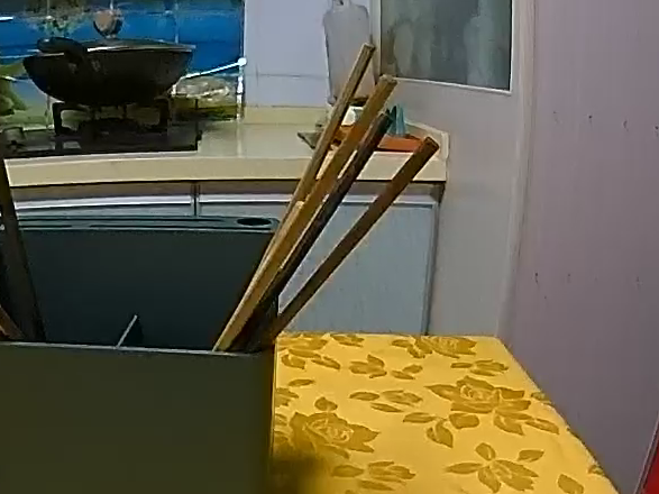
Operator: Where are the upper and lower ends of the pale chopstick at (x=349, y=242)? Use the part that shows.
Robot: (x=435, y=139) and (x=261, y=345)
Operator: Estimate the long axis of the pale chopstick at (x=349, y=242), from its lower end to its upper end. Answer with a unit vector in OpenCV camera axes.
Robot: [0.59, -0.71, -0.39]
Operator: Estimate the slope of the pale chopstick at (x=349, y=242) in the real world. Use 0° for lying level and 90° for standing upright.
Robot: 54°
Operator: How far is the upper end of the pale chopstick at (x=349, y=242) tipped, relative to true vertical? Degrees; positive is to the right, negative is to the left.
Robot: 35
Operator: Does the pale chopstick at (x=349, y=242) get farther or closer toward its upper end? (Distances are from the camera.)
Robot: closer
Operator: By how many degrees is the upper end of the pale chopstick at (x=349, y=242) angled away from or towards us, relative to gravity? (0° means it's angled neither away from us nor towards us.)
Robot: towards by 12°
